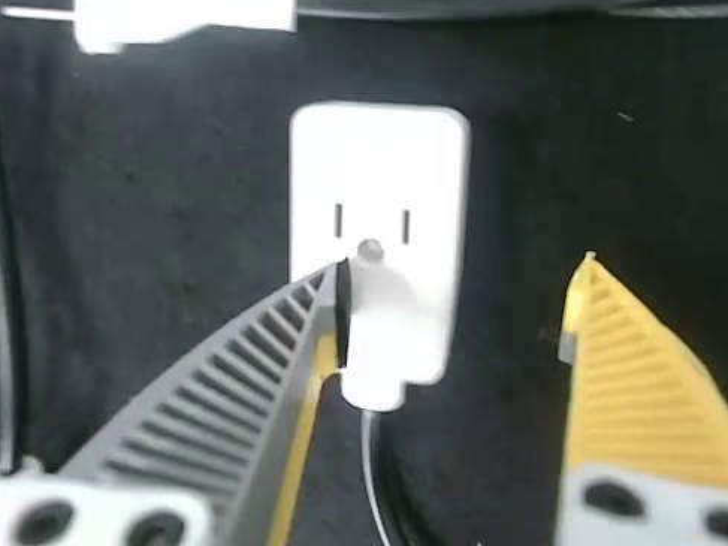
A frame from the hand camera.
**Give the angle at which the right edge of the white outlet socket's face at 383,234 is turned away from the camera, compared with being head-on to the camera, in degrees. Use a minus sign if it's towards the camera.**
-7

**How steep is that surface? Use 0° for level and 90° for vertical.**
4 degrees

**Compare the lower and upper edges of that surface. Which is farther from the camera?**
Lower

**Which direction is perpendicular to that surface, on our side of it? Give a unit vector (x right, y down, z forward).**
x=-0.14, y=0.27, z=-0.95

